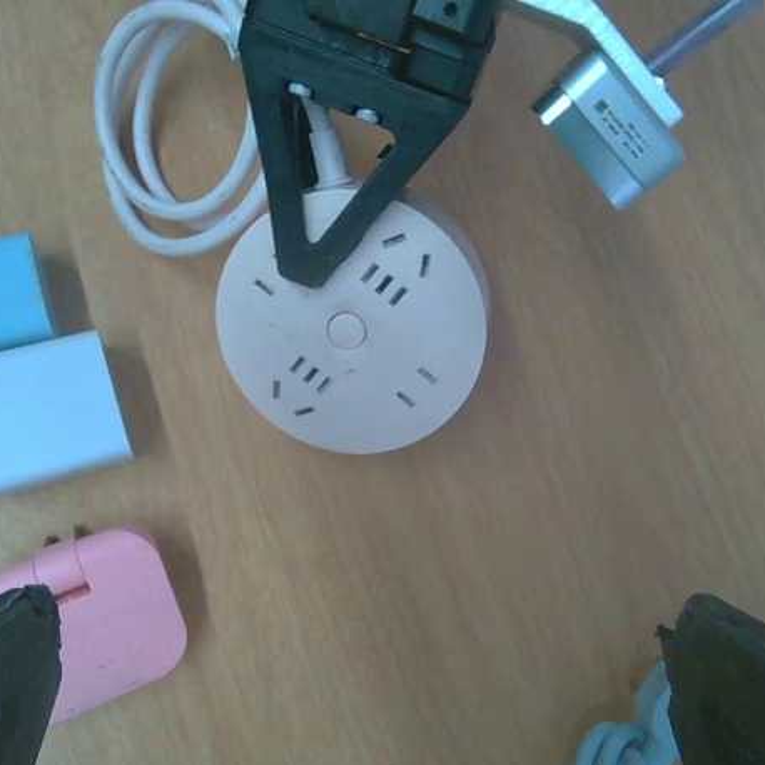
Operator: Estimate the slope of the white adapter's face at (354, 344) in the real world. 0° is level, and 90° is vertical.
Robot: 41°
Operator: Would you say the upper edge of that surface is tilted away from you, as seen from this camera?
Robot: no
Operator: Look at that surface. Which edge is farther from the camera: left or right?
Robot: left
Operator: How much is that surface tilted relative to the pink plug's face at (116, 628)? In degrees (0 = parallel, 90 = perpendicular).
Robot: 37°
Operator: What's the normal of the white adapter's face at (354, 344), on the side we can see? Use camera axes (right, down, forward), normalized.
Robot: (-0.18, 0.32, -0.93)
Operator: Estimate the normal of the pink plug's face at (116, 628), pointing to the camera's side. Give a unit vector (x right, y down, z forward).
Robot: (0.37, 0.00, -0.93)
